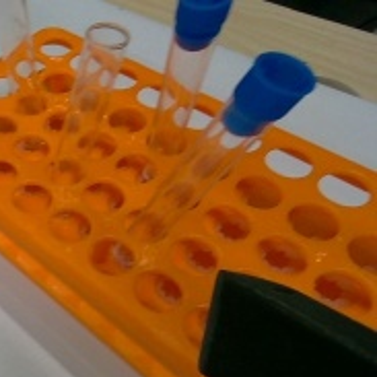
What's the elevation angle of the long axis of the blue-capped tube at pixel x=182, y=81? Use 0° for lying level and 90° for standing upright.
75°
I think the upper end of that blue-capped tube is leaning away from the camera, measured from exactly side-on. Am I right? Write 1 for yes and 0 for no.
0
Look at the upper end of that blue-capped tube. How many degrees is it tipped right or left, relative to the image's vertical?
17° right
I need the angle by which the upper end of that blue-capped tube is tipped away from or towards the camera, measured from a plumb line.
15° towards
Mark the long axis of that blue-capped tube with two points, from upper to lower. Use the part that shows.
x=207, y=0 and x=161, y=153
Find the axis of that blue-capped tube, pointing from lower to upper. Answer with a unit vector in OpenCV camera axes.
[0.17, -0.42, -0.89]
